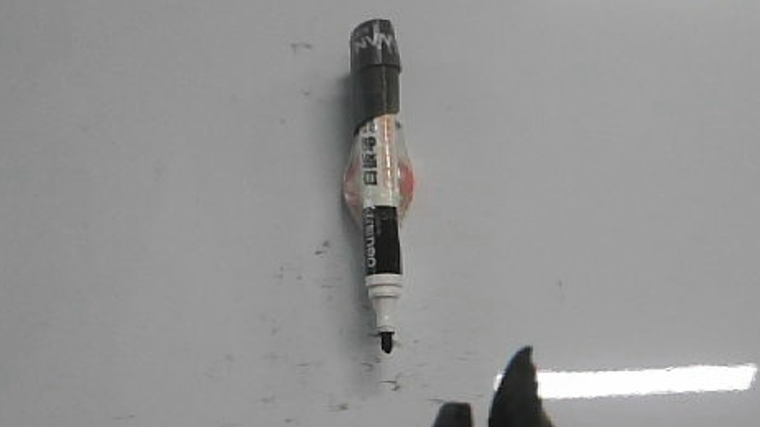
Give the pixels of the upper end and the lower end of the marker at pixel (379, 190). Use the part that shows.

(371, 20) and (386, 352)

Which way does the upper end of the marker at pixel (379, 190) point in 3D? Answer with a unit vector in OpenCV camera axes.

[-0.04, -0.96, 0.27]

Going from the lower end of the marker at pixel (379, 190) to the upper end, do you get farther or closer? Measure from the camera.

farther

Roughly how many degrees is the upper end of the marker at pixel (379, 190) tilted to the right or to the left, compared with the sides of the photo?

to the left by 3 degrees

